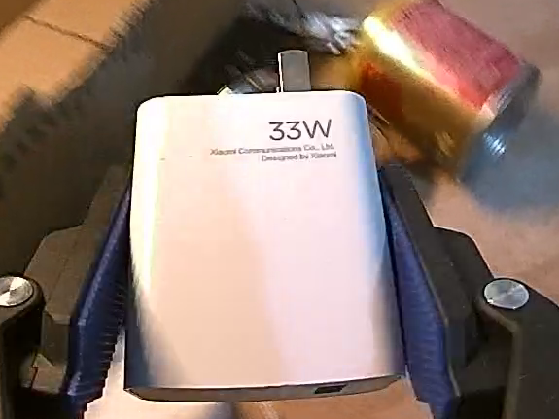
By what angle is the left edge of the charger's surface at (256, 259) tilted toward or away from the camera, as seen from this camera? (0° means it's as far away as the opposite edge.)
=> 0 degrees
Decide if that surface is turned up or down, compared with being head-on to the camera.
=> up
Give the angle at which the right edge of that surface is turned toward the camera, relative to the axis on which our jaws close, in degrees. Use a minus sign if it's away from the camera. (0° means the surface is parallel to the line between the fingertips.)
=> 0
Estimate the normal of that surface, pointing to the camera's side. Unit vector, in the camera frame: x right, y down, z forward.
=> (0.03, -0.35, -0.94)
